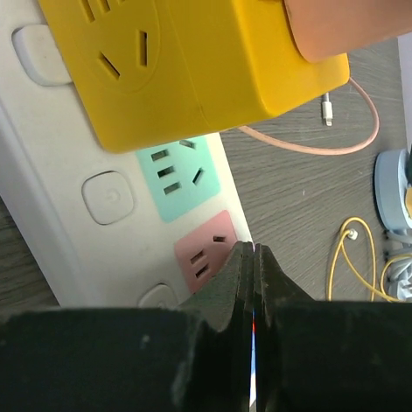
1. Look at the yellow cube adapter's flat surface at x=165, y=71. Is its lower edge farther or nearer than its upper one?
farther
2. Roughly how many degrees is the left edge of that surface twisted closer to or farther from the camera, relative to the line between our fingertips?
farther from the camera by 28°
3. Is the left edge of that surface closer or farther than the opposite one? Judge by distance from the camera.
farther
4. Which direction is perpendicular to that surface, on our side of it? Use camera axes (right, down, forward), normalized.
x=-0.57, y=0.47, z=-0.67
